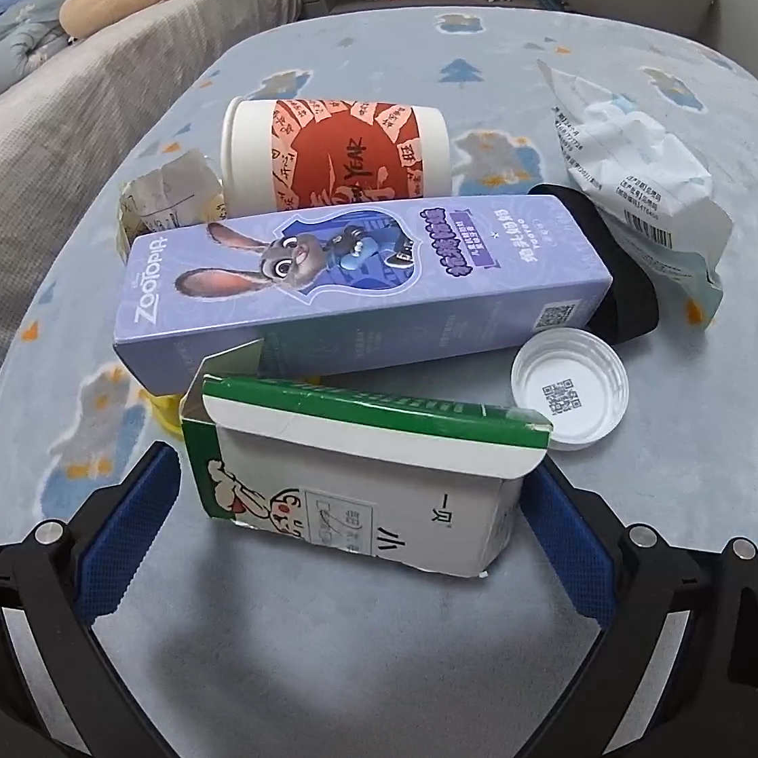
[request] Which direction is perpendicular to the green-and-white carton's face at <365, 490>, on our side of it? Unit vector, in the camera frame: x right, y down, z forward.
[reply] (-0.20, 0.47, -0.86)
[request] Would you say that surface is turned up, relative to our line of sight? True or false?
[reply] False.
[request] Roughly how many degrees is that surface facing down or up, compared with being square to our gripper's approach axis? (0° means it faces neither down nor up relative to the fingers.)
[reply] Down by 8°.
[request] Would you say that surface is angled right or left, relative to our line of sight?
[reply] Left.
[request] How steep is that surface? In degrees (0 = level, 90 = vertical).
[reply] 55°.
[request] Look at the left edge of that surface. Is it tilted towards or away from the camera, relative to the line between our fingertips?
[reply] Away.
